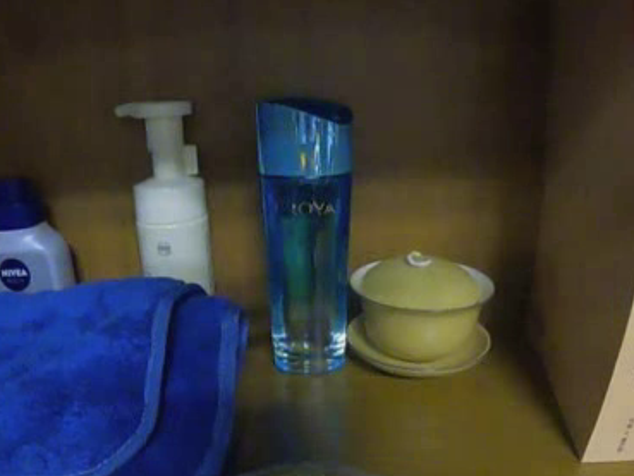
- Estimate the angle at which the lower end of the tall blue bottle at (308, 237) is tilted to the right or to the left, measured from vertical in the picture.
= to the right by 1°
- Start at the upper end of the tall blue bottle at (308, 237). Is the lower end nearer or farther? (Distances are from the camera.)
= farther
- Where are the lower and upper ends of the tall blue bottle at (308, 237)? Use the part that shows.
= (310, 375) and (305, 98)
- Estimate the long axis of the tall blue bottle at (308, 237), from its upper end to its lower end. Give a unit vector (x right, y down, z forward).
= [0.01, 0.95, 0.31]
